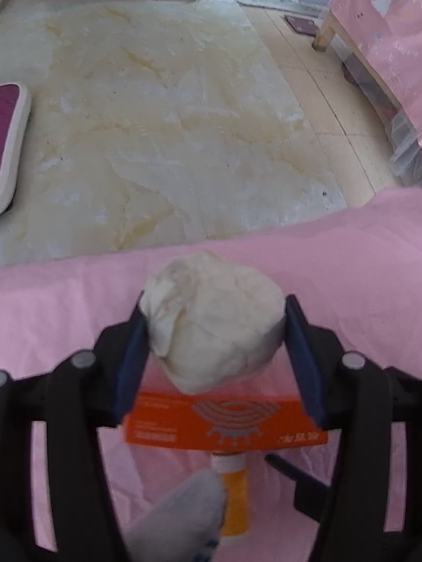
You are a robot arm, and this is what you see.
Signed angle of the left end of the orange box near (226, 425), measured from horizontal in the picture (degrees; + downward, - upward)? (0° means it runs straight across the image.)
-2

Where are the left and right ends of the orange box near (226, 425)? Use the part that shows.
(125, 415) and (327, 422)

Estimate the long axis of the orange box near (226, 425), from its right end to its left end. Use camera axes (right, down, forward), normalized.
(-0.99, -0.09, -0.04)

